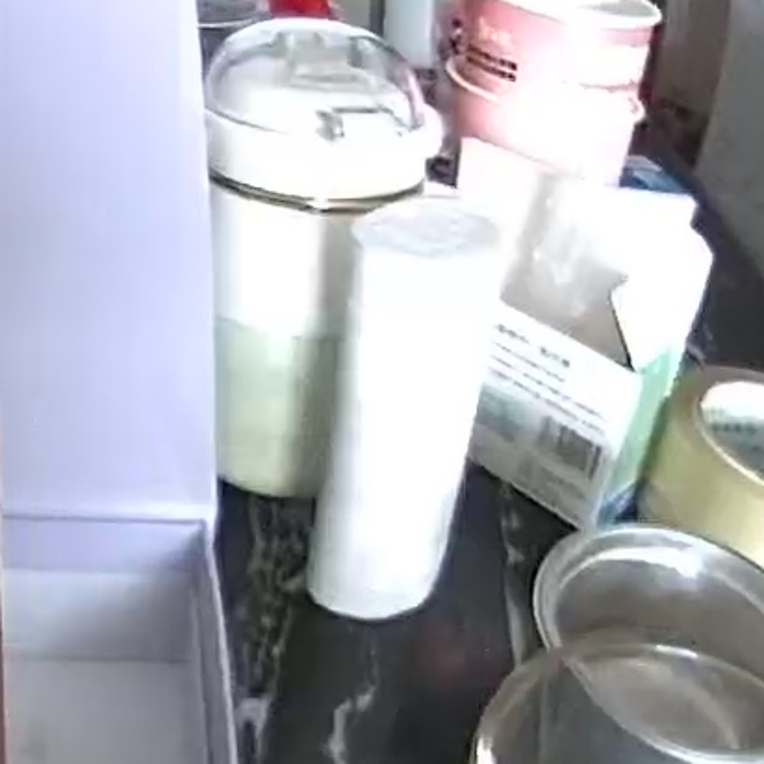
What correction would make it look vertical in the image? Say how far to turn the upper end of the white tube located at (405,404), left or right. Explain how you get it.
Ends: upper (438,186); lower (361,621)
Result: turn it left by 10 degrees

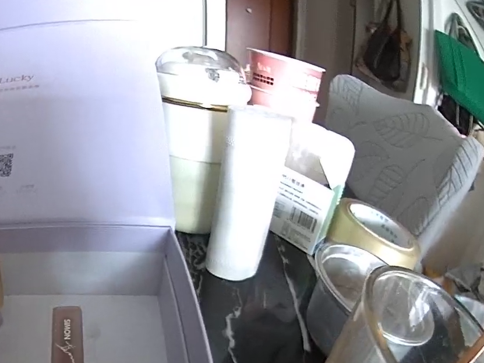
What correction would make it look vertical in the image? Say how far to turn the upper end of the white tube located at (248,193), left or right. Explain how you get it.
Ends: upper (263,107); lower (227,279)
Result: turn it left by 12 degrees

